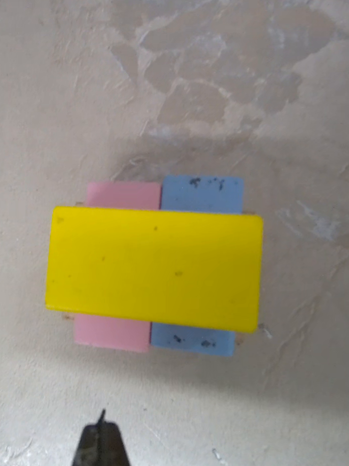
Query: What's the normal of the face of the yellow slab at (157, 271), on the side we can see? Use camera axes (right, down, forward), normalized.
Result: (0.03, -0.15, -0.99)
